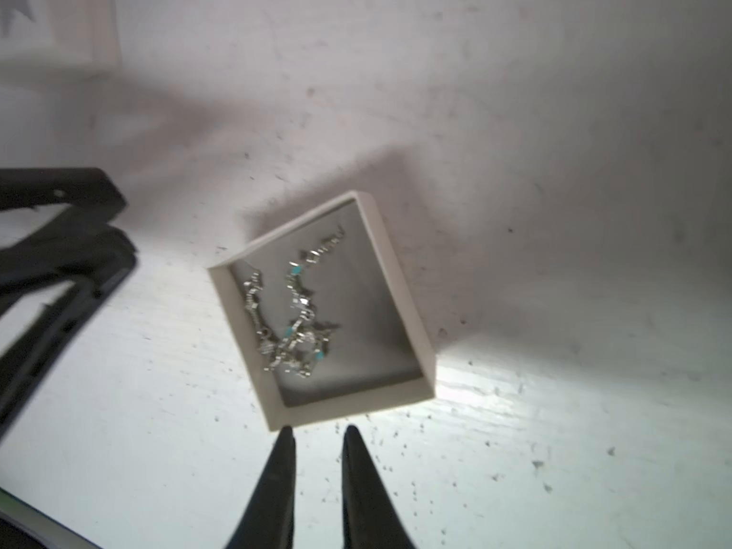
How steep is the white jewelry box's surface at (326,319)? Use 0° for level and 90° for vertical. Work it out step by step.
Normal (right, down, forward): x=-0.20, y=0.19, z=-0.96
Up: x=-0.20, y=0.19, z=-0.96
Result: 0 degrees
